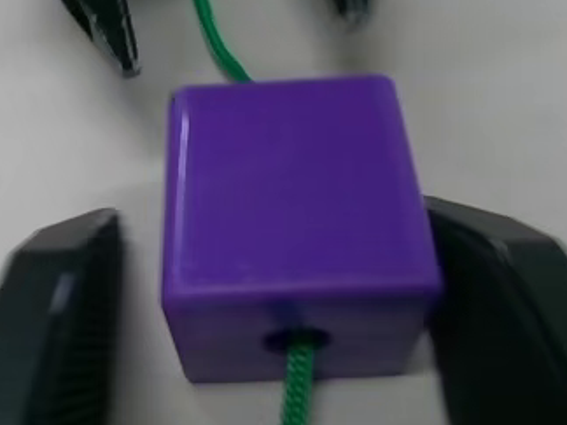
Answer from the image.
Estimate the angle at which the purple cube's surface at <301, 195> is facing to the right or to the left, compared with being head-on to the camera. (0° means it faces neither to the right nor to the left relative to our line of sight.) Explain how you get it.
Normal (right, down, forward): x=0.01, y=-0.51, z=-0.86
Result: 2 degrees to the right.
